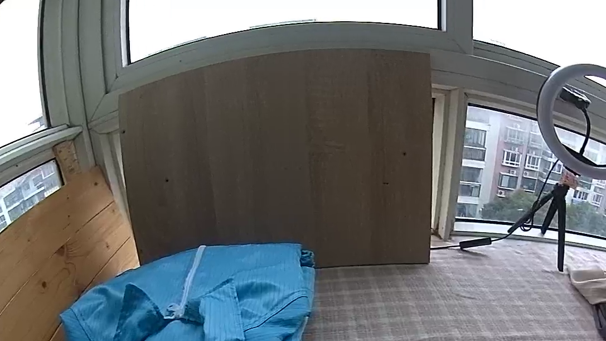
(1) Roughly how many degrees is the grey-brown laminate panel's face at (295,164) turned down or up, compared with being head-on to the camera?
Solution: Up by 1°
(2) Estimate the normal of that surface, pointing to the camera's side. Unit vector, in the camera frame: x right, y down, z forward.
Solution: (-0.03, 0.00, -1.00)
